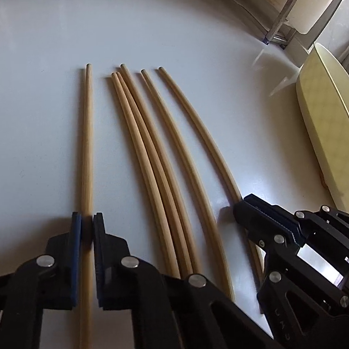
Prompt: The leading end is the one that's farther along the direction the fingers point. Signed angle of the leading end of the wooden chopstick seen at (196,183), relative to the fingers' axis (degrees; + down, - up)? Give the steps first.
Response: Ends: upper (142,70); lower (229,302)
Axis, lower to upper (right, down, forward): x=-0.37, y=-0.91, z=0.17
Fingers: x=-0.39, y=-0.31, z=0.87
Result: -54

